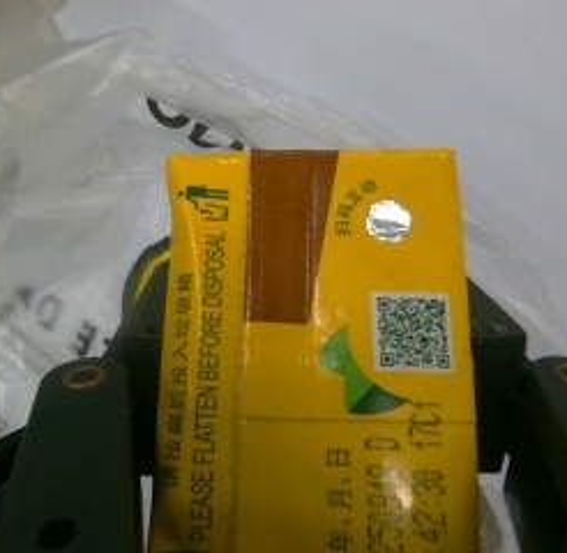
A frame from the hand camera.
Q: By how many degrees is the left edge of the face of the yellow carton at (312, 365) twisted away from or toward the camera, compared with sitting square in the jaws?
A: Away by 3°
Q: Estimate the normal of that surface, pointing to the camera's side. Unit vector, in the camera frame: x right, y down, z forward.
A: [-0.03, -0.24, -0.97]
